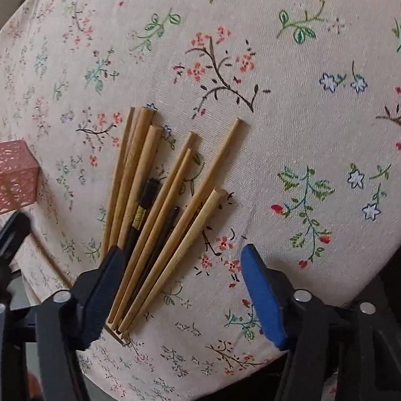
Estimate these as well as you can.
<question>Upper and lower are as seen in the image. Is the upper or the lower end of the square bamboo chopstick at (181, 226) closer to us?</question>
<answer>Upper</answer>
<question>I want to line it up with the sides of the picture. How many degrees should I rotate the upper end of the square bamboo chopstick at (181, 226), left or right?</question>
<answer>Turn it 29° left</answer>
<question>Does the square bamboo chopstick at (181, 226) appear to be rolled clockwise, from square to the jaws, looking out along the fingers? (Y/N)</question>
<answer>Y</answer>
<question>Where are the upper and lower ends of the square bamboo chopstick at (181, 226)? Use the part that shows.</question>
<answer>(240, 119) and (120, 332)</answer>
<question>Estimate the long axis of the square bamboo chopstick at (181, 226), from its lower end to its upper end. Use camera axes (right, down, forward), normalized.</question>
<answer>[0.44, -0.77, -0.46]</answer>
